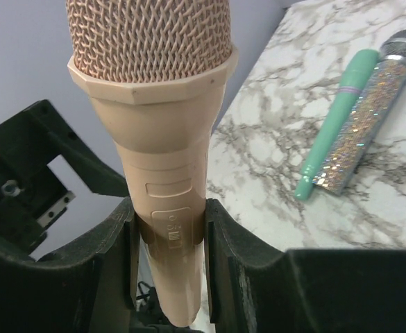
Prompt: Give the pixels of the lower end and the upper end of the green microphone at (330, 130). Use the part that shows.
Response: (296, 198) and (370, 49)

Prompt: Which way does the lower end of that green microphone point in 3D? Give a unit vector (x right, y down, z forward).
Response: (-0.43, 0.90, 0.04)

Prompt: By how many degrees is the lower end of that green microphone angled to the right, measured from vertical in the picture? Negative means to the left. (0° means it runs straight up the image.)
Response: -26

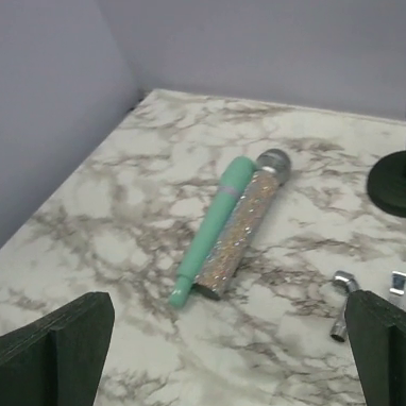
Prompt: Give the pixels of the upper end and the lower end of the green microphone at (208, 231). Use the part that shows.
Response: (246, 157) and (171, 305)

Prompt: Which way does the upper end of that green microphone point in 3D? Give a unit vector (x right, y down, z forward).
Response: (0.42, -0.78, 0.46)

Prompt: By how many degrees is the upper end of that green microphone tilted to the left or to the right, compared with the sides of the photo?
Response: to the right by 27°

